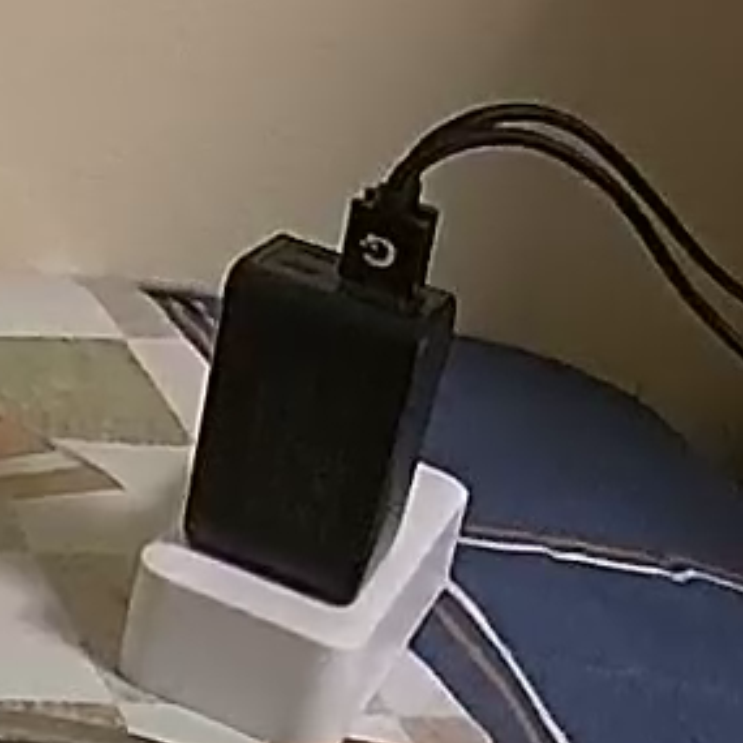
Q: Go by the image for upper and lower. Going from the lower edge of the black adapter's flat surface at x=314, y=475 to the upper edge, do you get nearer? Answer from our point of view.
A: Yes.
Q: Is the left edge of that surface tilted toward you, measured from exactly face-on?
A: No.
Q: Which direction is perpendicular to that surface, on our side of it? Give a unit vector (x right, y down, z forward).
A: [-0.19, 0.28, -0.94]
